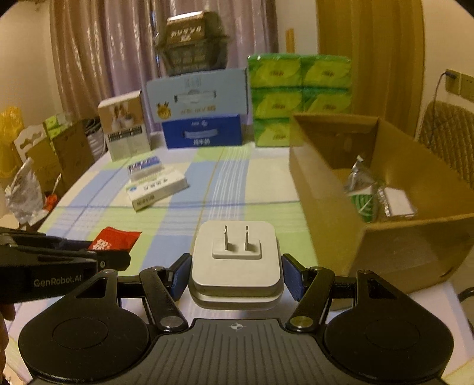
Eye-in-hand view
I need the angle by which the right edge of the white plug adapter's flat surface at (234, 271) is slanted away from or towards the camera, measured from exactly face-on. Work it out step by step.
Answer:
Normal (right, down, forward): (-0.01, -0.78, -0.63)
Result: 1 degree towards the camera
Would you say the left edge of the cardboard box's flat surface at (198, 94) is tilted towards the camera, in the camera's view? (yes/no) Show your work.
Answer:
Normal (right, down, forward): (-0.09, 0.57, -0.82)
Result: no
